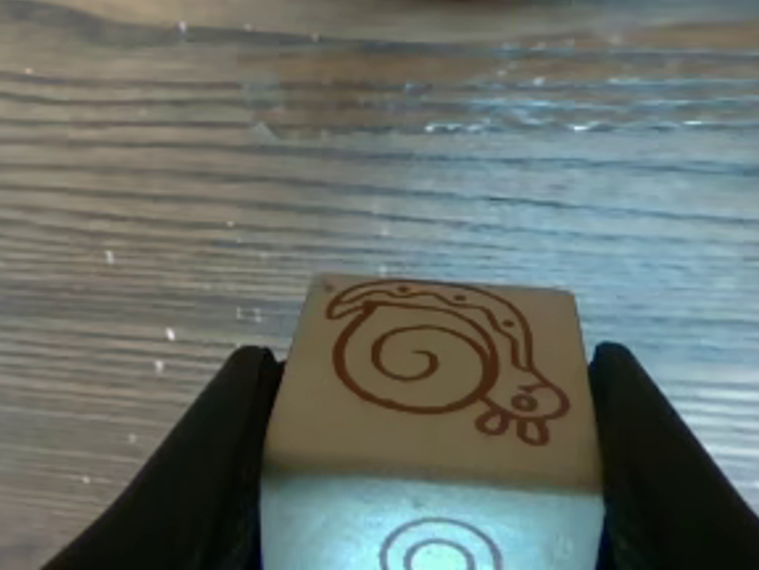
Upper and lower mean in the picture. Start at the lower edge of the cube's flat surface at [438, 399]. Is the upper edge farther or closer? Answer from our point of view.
Farther

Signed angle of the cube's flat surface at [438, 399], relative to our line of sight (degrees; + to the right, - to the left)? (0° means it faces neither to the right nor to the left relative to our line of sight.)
4

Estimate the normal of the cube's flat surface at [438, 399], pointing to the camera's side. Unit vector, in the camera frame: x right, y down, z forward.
x=0.01, y=-0.81, z=-0.58

